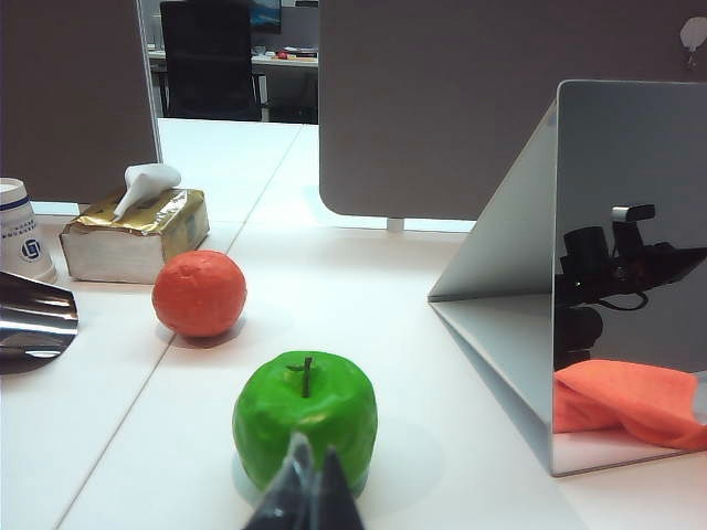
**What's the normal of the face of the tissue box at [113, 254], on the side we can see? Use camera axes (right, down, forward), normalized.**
[-0.05, 0.42, -0.91]

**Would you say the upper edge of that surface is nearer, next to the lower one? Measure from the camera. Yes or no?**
yes

